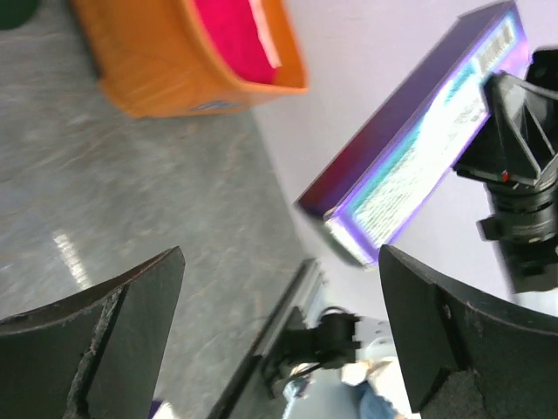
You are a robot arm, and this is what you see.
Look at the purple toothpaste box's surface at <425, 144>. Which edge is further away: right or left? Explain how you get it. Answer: Normal (right, down, forward): [0.48, 0.16, -0.86]
Result: Right
